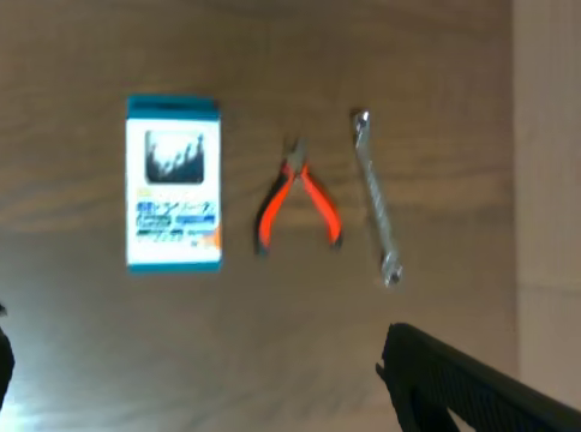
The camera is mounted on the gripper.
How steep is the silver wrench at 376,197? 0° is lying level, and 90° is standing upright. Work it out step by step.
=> Ends: upper 353,112; lower 398,285
Axis, lower to upper (right, down, forward): (-0.24, -0.97, -0.03)
Up: (0.41, 0.00, -0.91)
Result: 4°
